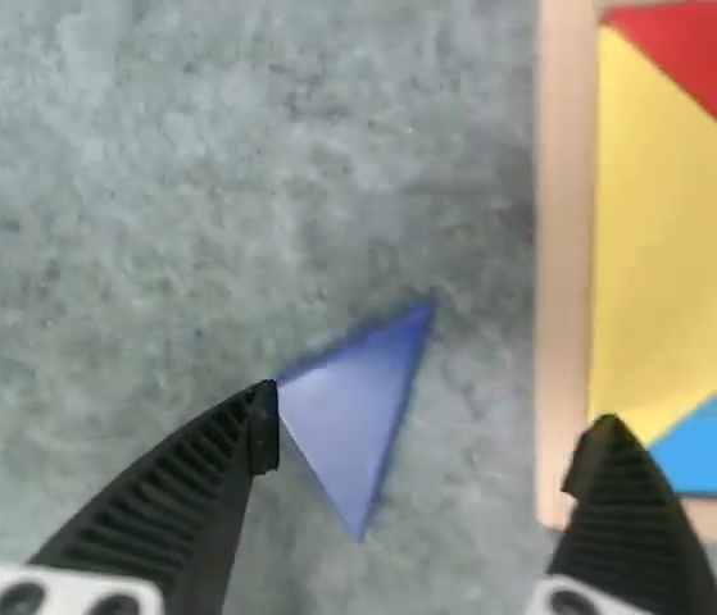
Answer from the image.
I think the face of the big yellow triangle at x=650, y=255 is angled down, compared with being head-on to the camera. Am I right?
yep
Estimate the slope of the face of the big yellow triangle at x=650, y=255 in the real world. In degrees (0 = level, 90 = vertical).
1°
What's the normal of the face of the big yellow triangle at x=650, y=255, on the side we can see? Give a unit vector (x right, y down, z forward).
(-0.17, 0.25, -0.95)
